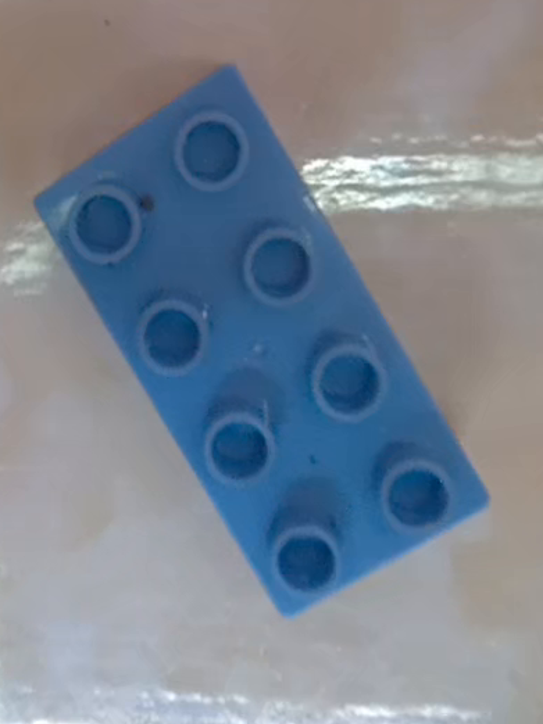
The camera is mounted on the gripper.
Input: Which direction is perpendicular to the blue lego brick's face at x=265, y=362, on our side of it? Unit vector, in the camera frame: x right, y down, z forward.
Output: x=0.08, y=0.17, z=-0.98
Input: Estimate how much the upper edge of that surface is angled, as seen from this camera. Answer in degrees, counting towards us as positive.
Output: 10
